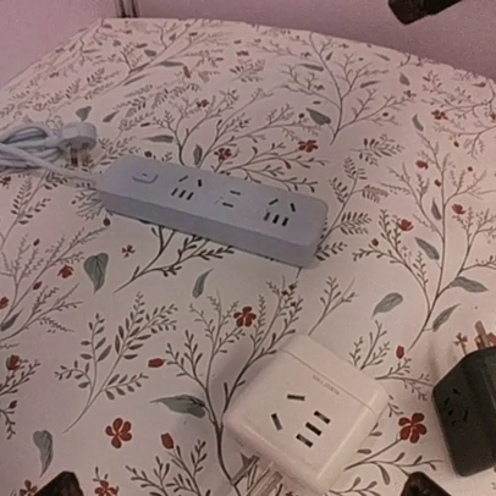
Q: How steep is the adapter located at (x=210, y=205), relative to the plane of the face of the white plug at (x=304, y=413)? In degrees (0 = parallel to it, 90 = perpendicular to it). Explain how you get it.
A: Ends: left (x=98, y=176); right (x=321, y=238)
Axis, right to left (right, down, forward): [-0.92, -0.29, 0.26]
Other normal: [-0.04, -0.61, -0.79]
Result: 0°.
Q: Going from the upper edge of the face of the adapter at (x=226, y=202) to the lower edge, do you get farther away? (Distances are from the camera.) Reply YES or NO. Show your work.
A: Normal (right, down, forward): [-0.04, -0.60, -0.80]
Result: NO
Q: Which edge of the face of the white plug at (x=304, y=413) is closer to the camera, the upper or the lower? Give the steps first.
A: Normal (right, down, forward): [-0.04, -0.61, -0.79]
Result: Lower.
